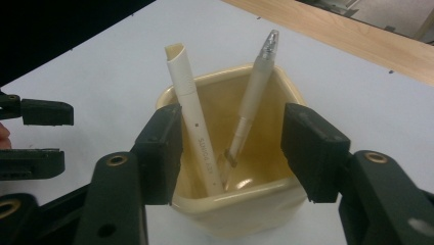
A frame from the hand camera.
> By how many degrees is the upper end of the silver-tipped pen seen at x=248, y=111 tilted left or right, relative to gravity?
21 degrees right
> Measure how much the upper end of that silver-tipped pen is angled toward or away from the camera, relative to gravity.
27 degrees away from the camera
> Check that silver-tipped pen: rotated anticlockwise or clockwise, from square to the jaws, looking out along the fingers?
Clockwise
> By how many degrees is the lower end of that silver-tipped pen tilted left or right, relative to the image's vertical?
19 degrees left
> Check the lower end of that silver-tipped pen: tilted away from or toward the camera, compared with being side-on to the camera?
Away from the camera
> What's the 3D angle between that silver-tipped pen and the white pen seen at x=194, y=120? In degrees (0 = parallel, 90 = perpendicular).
27 degrees
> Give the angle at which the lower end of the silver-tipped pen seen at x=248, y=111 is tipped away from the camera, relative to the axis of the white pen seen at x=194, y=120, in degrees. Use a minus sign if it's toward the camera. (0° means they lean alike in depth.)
3
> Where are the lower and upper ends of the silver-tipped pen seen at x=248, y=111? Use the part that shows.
x=222, y=186 and x=275, y=30
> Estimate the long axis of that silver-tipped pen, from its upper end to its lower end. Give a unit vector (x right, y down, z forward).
(-0.23, 0.84, 0.49)
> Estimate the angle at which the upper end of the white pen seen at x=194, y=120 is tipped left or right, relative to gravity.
5 degrees right
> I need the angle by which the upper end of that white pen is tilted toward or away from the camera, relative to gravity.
32 degrees away from the camera
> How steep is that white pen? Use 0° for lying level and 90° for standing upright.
57 degrees
